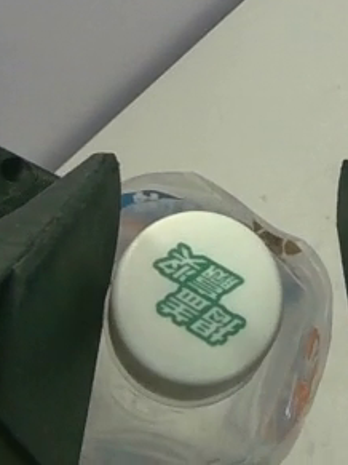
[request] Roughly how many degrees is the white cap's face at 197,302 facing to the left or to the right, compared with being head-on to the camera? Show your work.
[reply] Normal (right, down, forward): [0.01, -0.28, -0.96]
Result: 2 degrees right.
